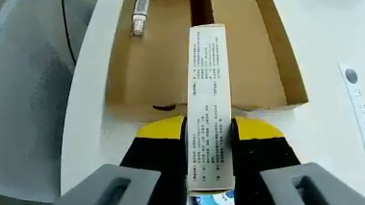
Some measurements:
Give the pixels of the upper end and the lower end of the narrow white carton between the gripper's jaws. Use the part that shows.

209,25 and 208,193

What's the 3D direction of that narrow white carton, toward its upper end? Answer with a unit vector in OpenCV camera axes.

x=0.06, y=-0.96, z=0.28

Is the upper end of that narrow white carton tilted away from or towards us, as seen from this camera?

away

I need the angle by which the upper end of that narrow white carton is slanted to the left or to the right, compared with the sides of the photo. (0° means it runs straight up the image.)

0°

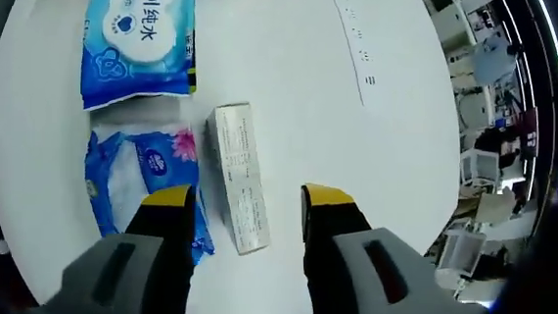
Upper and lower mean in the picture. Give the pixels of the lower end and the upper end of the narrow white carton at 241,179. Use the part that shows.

255,252 and 229,104

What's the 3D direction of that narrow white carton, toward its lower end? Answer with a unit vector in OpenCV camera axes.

x=0.17, y=0.98, z=0.12

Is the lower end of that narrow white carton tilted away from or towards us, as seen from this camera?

away

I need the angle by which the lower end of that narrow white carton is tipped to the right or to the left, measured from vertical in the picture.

right by 10°

